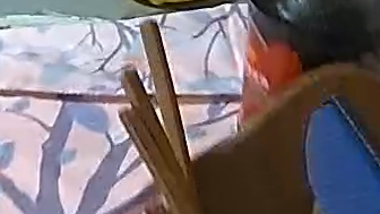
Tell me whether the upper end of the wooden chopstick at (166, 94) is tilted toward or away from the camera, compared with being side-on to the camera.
Toward
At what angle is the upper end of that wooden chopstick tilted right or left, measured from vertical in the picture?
Left by 14°
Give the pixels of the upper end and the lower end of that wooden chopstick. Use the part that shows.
(147, 19) and (184, 169)
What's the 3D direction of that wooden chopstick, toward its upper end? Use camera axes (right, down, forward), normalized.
[-0.23, -0.93, -0.29]
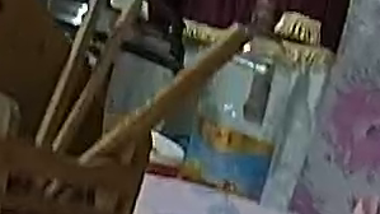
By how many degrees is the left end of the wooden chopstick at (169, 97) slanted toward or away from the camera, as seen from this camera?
Away by 3°
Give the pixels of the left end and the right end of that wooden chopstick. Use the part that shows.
(87, 168) and (251, 29)
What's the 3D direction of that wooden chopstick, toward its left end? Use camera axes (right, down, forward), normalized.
[-0.76, 0.65, 0.03]
